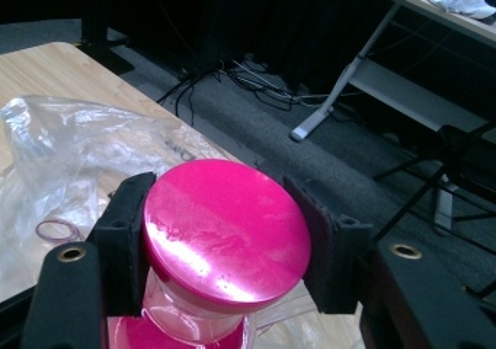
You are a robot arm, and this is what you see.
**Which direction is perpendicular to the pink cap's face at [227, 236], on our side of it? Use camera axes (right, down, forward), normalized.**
x=0.27, y=-0.65, z=-0.71

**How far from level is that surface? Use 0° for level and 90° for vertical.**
8 deg

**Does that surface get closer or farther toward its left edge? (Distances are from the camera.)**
Closer

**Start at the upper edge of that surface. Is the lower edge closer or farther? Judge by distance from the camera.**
Closer

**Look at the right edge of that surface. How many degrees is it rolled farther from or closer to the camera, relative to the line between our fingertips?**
Farther by 7 deg

